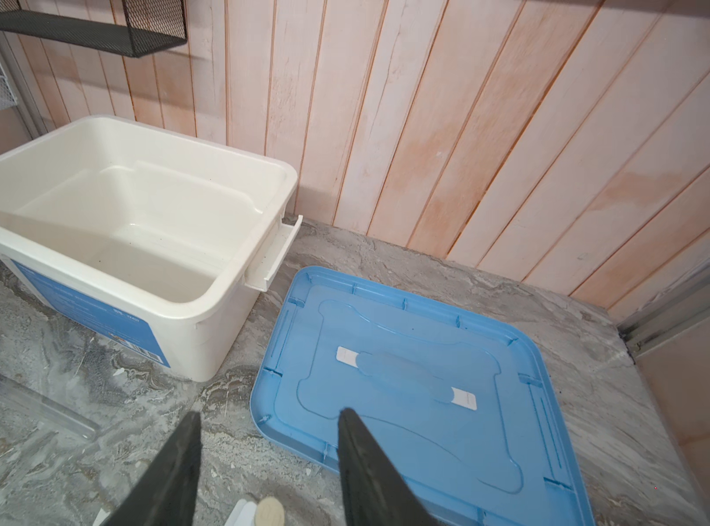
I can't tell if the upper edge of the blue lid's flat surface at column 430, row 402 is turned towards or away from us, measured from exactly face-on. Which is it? away from us
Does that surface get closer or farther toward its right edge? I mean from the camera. farther
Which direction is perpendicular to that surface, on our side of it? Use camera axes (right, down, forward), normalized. x=0.25, y=-0.69, z=-0.68
